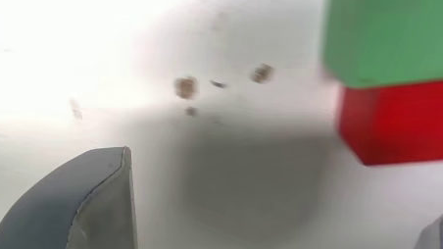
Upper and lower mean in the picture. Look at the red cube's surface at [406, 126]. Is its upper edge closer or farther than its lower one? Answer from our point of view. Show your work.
Normal (right, down, forward): x=0.06, y=0.40, z=-0.92
Result: closer
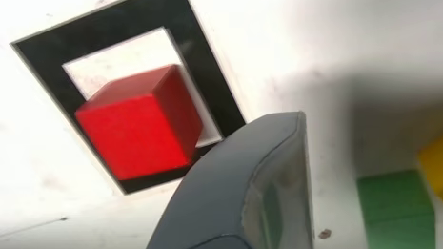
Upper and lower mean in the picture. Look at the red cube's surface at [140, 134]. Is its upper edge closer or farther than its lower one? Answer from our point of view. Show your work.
Normal (right, down, forward): x=-0.16, y=0.47, z=-0.87
Result: closer
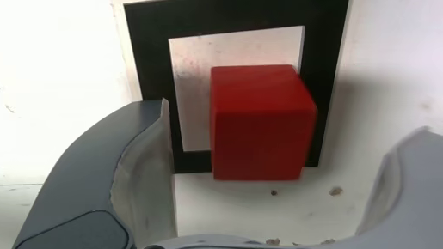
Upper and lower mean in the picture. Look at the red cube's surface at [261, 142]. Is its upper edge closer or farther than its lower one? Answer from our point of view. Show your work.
Normal (right, down, forward): x=0.06, y=0.58, z=-0.81
Result: closer
